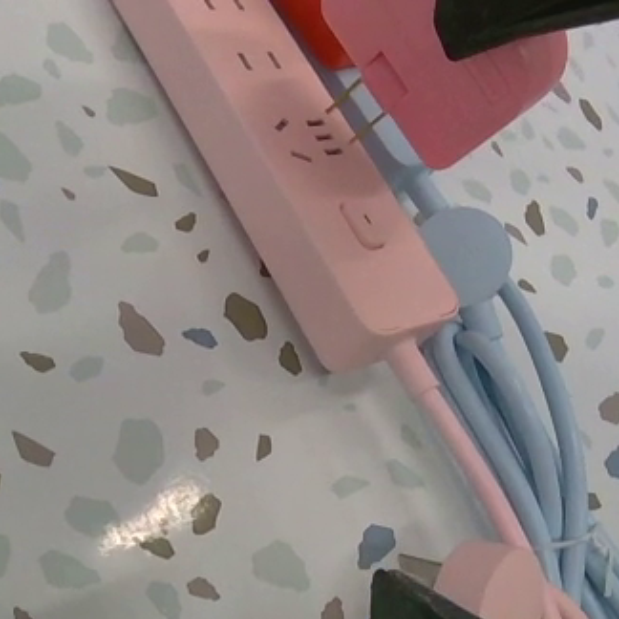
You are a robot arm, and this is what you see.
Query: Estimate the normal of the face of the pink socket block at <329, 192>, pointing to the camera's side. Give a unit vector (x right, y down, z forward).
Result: [0.45, -0.55, -0.71]
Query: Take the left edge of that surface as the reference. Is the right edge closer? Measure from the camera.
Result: no
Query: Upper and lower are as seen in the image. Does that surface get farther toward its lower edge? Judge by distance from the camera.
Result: no
